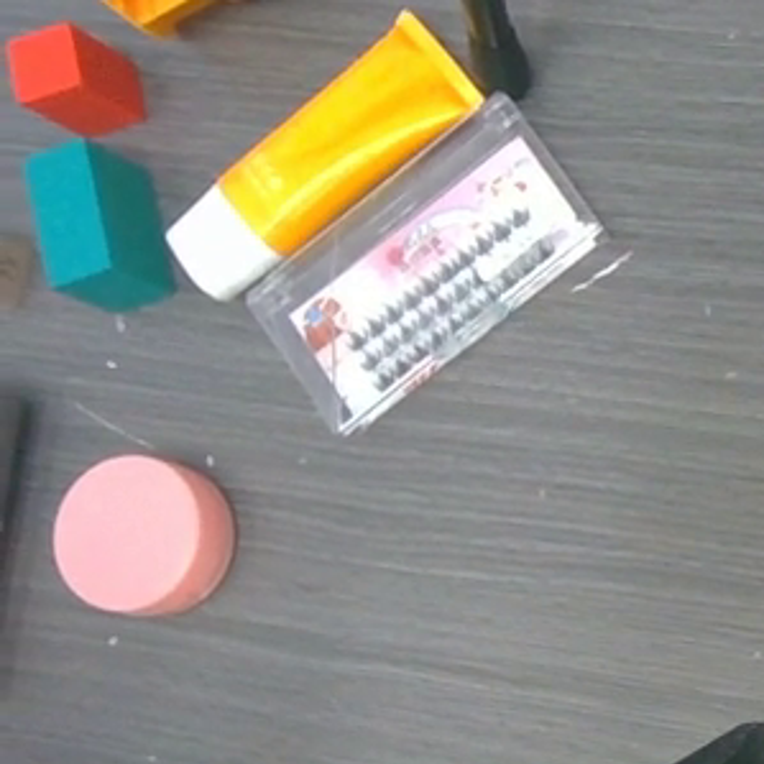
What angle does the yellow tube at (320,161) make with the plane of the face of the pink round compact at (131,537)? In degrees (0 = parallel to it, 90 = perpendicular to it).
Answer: 6°
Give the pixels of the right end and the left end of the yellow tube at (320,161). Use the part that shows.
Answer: (445,49) and (190,278)
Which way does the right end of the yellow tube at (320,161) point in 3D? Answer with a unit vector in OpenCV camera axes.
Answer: (0.68, -0.72, -0.18)
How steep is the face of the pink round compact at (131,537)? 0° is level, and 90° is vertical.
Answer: 2°
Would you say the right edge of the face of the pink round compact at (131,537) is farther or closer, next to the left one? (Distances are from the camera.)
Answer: closer
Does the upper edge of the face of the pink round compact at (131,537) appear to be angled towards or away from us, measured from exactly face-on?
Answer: away
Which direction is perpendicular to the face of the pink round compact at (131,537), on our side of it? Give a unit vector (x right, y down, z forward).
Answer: (-0.60, -0.22, -0.77)
